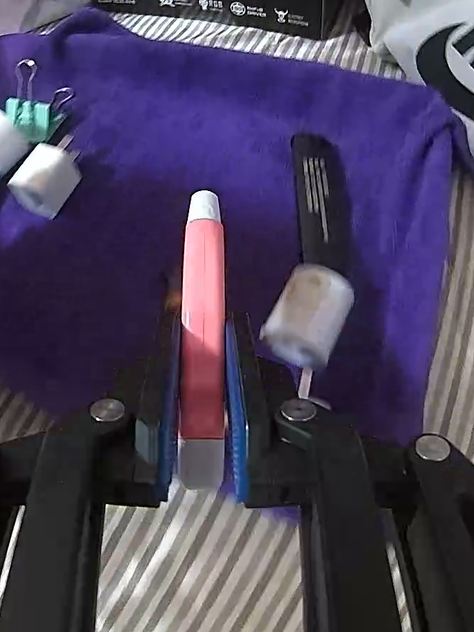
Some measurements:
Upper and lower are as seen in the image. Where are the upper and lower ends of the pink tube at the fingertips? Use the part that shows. <204, 190> and <203, 492>
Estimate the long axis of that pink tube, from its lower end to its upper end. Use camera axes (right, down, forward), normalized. (-0.03, -0.94, 0.34)
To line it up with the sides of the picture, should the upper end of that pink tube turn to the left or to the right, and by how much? 0°
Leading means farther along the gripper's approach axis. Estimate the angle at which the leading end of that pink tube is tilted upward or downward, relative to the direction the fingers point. 42° up
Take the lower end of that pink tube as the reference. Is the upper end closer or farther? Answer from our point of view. farther
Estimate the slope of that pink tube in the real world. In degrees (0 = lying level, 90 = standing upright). 0°
